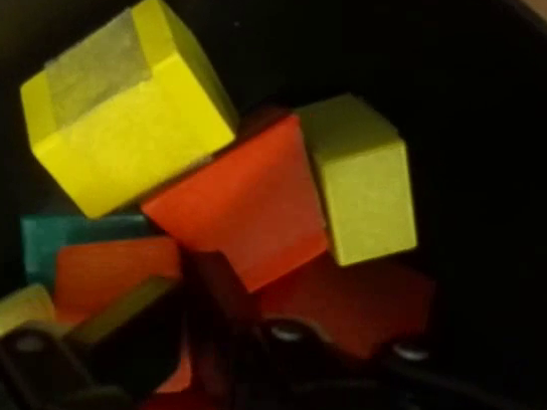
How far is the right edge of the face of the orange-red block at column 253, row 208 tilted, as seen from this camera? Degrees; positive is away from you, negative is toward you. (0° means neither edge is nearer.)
13
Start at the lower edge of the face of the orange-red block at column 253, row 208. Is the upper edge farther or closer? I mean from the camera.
Closer
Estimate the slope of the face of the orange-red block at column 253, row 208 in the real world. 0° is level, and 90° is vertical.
7°
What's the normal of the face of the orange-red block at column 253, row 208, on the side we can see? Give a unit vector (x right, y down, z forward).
x=0.23, y=0.28, z=-0.93
